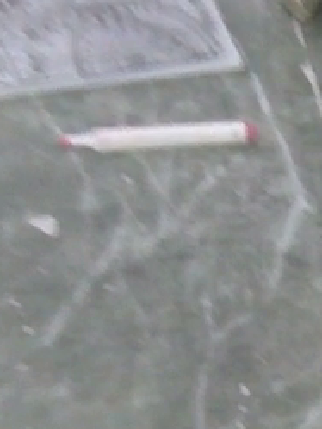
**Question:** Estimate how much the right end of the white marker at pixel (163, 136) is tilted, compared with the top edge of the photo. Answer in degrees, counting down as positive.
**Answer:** -3

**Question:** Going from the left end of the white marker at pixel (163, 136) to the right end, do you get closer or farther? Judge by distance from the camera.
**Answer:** farther

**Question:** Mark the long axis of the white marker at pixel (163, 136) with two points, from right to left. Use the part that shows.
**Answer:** (257, 131) and (60, 142)

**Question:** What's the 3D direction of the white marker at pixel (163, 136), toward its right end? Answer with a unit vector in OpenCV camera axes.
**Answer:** (0.96, -0.16, 0.21)

